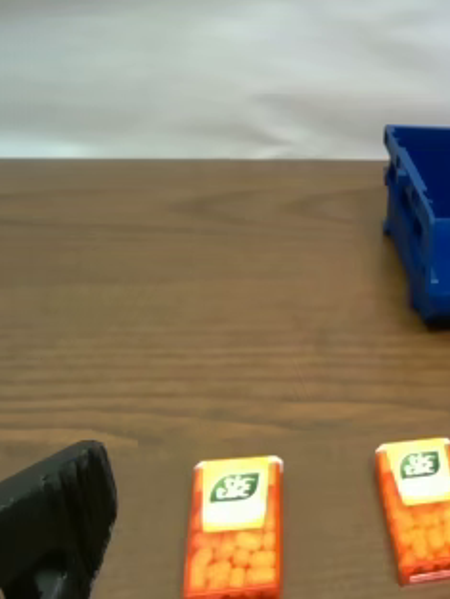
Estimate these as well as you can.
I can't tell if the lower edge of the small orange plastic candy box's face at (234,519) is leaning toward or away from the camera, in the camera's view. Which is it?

Toward.

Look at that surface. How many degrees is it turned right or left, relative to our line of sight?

7° left.

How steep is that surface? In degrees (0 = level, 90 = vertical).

4°.

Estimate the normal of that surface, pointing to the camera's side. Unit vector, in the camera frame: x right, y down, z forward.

[-0.10, -0.76, -0.64]

